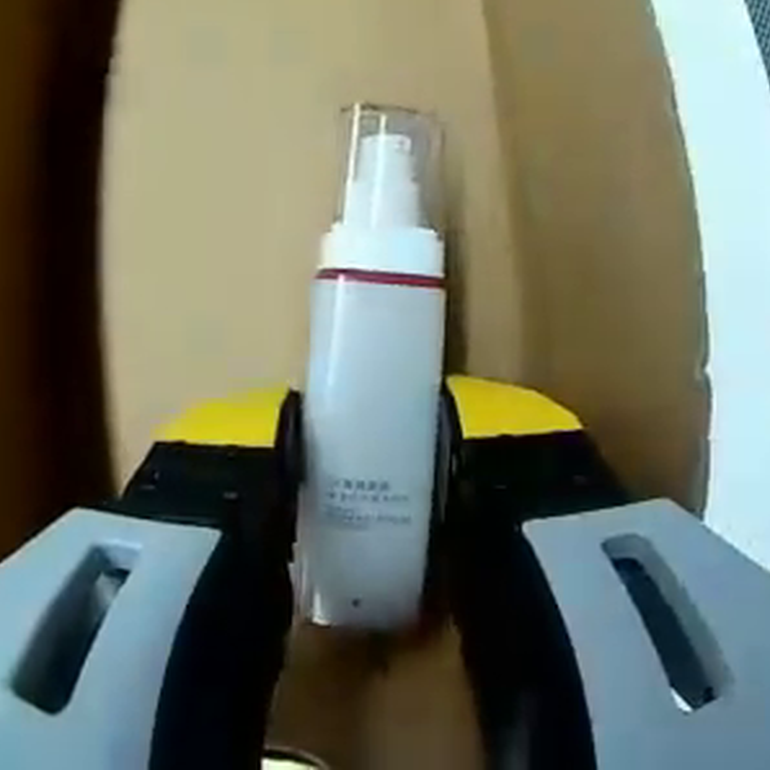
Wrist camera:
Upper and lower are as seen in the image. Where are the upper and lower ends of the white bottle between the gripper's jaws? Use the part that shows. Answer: (394, 106) and (355, 630)
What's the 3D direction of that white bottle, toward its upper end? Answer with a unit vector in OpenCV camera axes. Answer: [0.06, -0.99, 0.10]
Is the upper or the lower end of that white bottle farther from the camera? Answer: upper
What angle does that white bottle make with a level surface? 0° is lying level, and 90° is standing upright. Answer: 15 degrees
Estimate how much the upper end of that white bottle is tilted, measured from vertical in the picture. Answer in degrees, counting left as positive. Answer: -4
